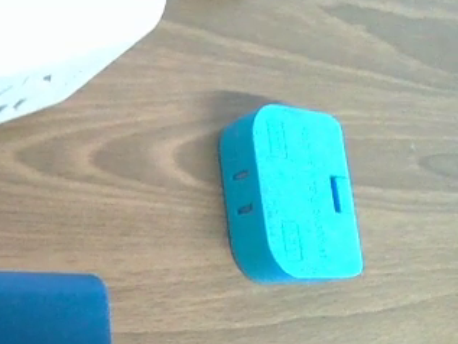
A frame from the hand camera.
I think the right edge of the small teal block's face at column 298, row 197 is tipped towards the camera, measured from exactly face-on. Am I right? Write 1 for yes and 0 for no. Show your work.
Normal (right, down, forward): (0.72, -0.28, -0.63)
Result: 0
